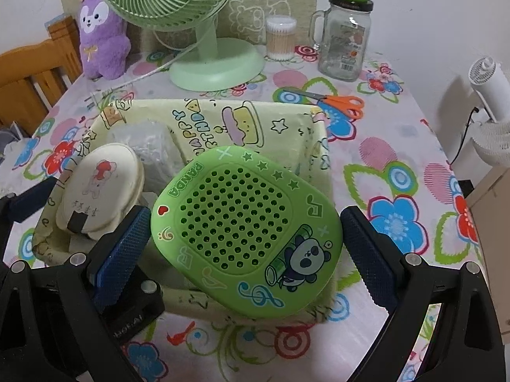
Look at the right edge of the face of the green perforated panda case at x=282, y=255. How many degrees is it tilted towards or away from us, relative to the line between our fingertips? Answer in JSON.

{"direction": "towards", "degrees": 1}

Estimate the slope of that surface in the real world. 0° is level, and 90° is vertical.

8 deg

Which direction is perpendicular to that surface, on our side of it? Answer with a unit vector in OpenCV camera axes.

x=0.02, y=-0.39, z=-0.92

